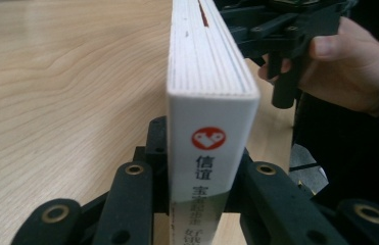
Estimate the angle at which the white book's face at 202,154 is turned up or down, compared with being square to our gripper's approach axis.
22° down
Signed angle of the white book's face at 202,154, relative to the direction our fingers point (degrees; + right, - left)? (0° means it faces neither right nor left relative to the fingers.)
-3
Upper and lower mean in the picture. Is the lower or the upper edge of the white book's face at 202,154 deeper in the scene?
lower
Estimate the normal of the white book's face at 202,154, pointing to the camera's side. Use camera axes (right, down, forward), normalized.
[0.04, 0.63, -0.77]
